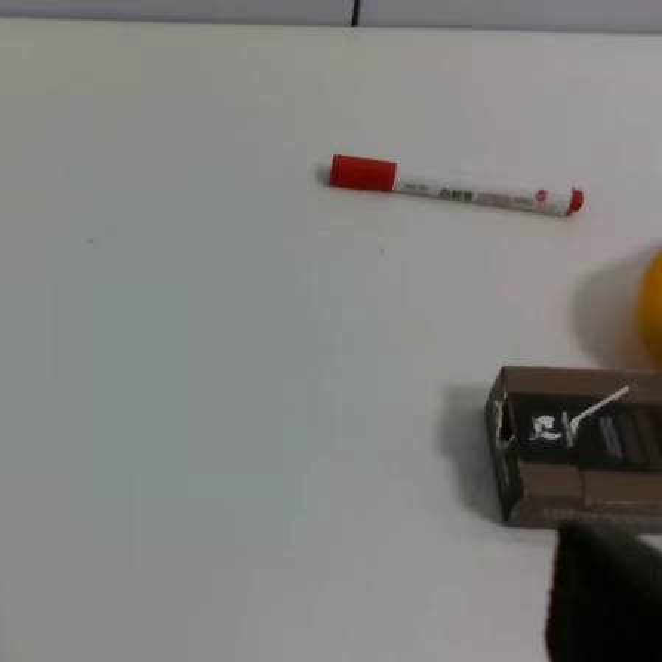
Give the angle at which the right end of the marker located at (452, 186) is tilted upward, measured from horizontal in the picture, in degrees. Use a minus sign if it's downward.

-8

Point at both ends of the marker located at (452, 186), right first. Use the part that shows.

(582, 205) and (331, 169)

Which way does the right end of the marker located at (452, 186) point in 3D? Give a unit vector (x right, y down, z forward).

(0.98, 0.17, 0.03)

